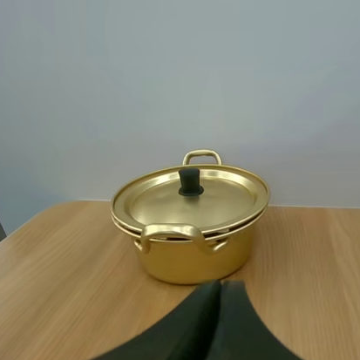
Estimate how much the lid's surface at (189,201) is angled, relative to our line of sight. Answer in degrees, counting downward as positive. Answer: -65
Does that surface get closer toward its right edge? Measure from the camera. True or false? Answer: True.
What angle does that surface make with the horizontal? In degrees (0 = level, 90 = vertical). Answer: 2°.
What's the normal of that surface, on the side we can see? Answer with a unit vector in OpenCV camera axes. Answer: [-0.09, -0.93, -0.37]
